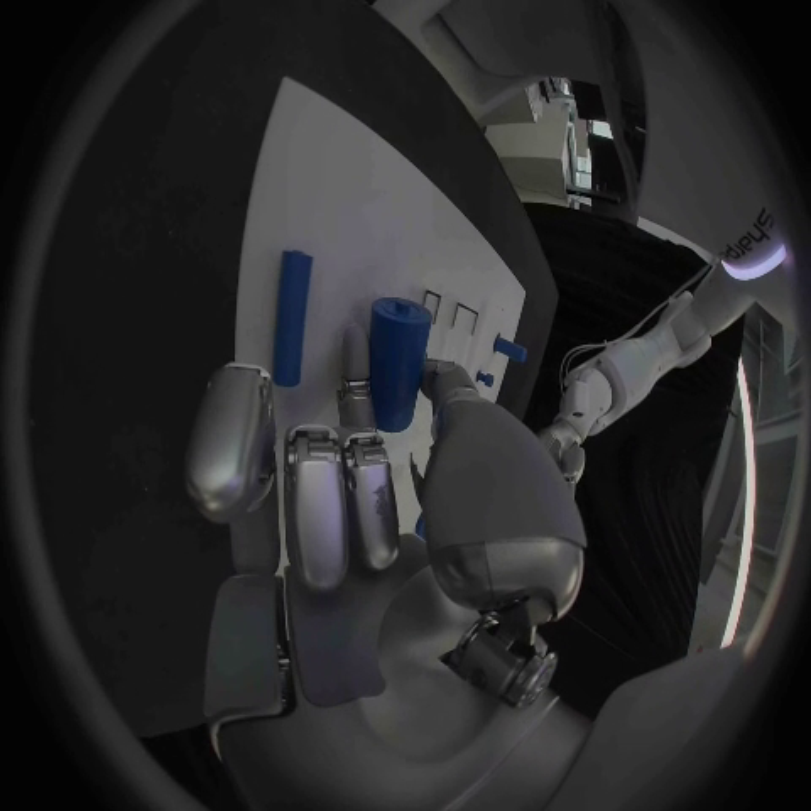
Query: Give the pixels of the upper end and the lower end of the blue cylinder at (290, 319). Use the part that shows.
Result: (300, 251) and (284, 386)
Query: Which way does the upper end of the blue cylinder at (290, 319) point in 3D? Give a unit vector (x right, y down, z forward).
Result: [0.26, -0.90, -0.34]
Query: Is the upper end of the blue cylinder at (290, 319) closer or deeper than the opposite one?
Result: closer
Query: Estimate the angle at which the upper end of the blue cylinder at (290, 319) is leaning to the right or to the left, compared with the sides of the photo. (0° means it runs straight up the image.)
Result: 7° right
